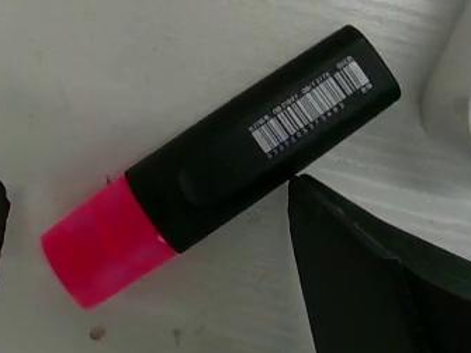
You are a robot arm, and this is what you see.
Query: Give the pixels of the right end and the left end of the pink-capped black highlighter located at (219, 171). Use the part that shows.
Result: (382, 59) and (59, 279)
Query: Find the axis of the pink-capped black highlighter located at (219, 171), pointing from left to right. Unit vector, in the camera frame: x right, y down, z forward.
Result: (0.82, -0.56, -0.05)
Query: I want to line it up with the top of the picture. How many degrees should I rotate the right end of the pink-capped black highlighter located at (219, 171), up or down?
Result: turn it 34 deg down
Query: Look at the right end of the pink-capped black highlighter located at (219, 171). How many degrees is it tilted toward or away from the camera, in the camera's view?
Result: 5 deg toward the camera
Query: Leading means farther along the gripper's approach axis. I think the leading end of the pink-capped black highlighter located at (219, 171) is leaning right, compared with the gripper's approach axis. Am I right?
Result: yes
